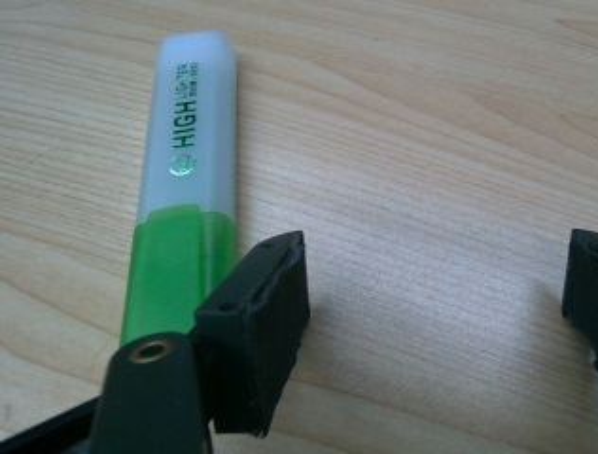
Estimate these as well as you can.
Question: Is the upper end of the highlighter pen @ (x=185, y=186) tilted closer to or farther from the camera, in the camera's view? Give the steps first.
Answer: Ends: upper (x=199, y=25); lower (x=172, y=342)
Axis, lower to upper (right, down, forward): [-0.07, -0.85, 0.53]
Result: Farther from the camera

